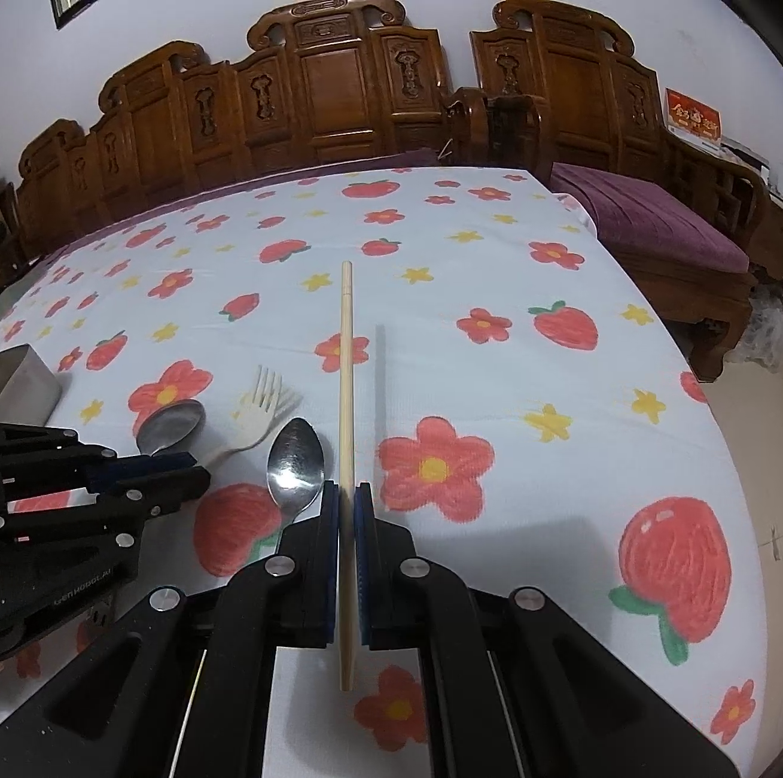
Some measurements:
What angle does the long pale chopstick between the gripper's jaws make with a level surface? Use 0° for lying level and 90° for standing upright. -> 6°.
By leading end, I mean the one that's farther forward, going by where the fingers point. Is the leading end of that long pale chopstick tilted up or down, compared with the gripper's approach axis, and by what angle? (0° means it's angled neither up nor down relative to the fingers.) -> Up by 41°.
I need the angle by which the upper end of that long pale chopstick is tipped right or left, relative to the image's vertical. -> 0°.
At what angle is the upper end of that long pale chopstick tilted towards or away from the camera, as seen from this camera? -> Away from the camera by 33°.
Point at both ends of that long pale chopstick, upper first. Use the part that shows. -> (346, 261) and (347, 690)
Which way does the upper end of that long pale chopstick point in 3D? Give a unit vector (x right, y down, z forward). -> [-0.07, -0.81, 0.59]
